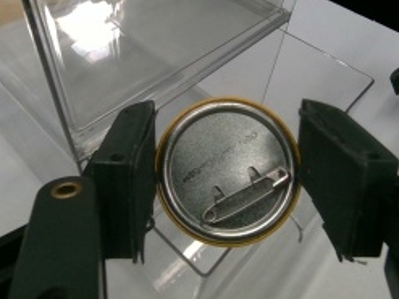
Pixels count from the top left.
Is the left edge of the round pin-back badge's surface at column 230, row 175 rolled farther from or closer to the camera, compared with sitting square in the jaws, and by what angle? farther by 2 deg
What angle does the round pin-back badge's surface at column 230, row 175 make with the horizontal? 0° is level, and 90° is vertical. 30 deg
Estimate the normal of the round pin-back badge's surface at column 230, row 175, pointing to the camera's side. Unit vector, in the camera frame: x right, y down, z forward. x=-0.01, y=-0.10, z=-0.99
